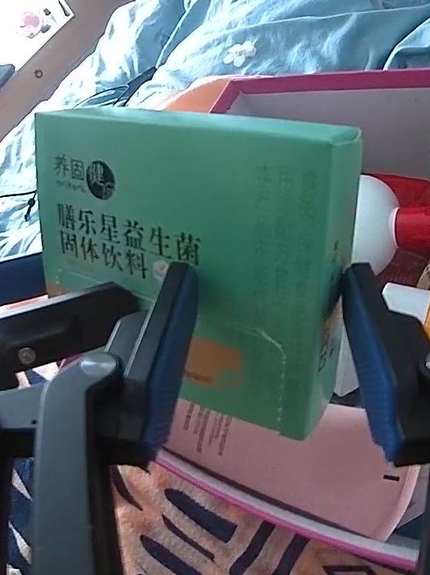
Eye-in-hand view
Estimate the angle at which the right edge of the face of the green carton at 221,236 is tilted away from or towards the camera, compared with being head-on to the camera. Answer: Towards by 29°.
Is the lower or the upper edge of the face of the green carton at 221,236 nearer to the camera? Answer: Upper.
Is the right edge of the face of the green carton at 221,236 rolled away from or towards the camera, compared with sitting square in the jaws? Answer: Towards.
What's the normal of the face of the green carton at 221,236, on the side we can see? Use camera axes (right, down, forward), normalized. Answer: x=-0.48, y=0.38, z=-0.79
